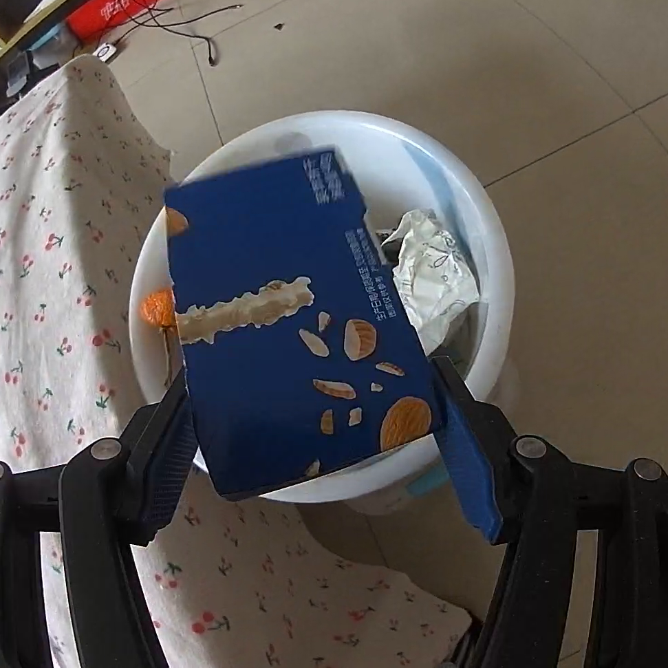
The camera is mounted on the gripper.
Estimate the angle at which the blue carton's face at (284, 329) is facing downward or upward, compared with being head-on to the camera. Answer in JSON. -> {"direction": "up", "degrees": 14}
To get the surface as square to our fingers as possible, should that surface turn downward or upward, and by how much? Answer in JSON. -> {"turn": "down", "degrees": 38}
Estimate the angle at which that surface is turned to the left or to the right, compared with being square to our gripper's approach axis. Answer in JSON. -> {"direction": "none", "degrees": 0}
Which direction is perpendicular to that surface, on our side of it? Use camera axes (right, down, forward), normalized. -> (0.04, -0.23, -0.97)
